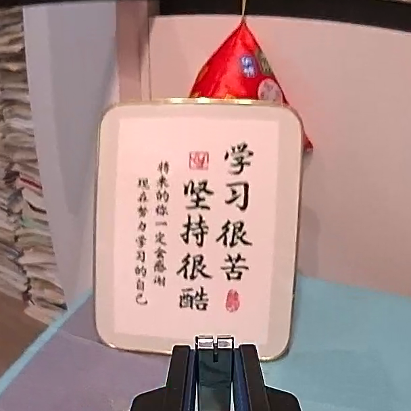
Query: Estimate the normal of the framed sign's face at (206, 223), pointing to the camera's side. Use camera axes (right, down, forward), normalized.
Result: [-0.09, 0.00, -1.00]
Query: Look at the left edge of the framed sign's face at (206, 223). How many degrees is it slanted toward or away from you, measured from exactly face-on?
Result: 5° away from me
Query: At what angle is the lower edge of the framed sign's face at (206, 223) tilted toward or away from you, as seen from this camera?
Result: 3° away from me
